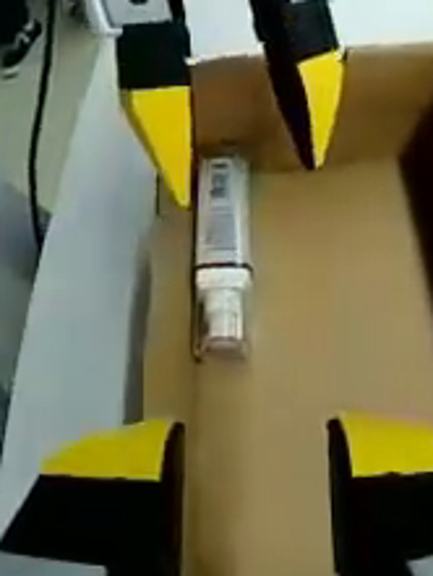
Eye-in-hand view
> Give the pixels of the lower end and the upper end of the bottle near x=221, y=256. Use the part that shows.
x=221, y=356 and x=222, y=157
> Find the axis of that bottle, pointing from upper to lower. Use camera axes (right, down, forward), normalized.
[-0.01, 0.92, -0.40]
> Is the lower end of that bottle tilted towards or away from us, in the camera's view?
Towards.
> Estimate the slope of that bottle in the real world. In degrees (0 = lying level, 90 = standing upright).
5 degrees.
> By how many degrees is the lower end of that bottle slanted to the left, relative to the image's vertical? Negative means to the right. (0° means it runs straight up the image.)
0
